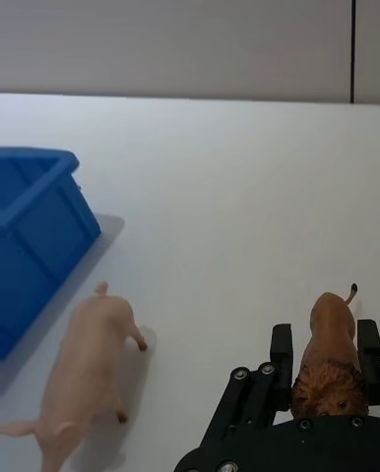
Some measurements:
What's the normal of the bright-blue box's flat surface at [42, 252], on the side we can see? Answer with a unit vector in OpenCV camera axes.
[0.92, 0.11, -0.37]
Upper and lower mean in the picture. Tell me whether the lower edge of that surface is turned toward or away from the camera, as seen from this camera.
Away from the camera.
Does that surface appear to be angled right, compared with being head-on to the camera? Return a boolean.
True
